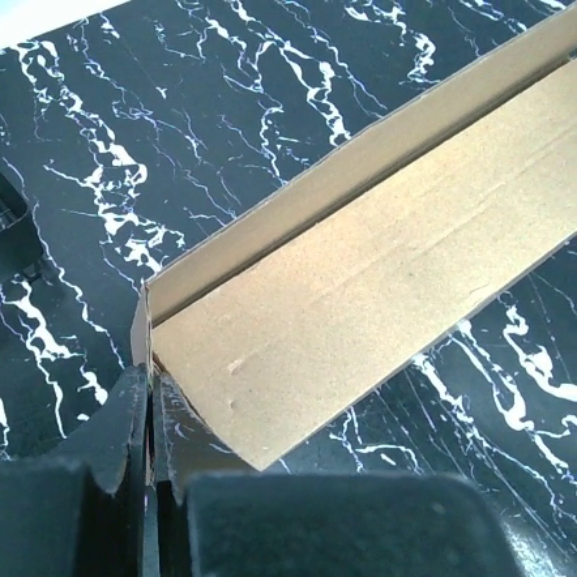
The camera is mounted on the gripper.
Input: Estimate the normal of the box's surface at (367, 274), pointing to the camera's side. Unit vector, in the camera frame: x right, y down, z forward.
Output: x=0.24, y=-0.37, z=-0.90
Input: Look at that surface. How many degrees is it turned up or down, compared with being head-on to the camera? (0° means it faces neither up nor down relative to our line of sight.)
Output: Up by 25°
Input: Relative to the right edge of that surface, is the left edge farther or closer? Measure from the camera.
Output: Closer
